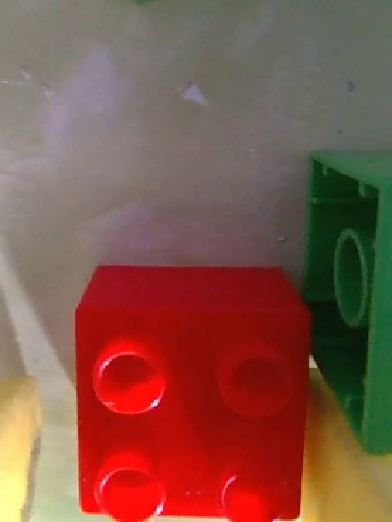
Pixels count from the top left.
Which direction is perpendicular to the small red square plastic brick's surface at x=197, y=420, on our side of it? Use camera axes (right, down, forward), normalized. [0.06, 0.27, -0.96]
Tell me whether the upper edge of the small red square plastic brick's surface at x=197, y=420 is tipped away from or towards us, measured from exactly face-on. towards
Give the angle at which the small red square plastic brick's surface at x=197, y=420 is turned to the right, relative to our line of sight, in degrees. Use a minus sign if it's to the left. 4
